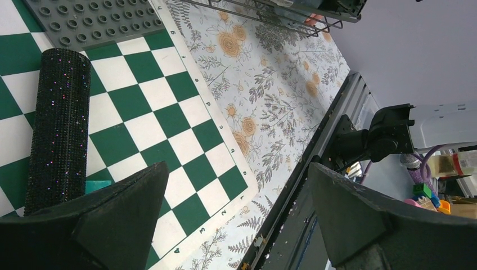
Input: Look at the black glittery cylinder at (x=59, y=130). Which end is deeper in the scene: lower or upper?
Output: upper
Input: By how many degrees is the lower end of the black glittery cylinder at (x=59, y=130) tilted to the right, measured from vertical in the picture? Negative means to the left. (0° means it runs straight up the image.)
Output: -4
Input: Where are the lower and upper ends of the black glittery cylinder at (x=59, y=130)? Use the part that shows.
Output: (x=54, y=212) and (x=65, y=48)
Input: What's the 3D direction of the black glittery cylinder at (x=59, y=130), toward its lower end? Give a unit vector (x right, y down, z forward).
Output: (0.11, 0.96, -0.25)
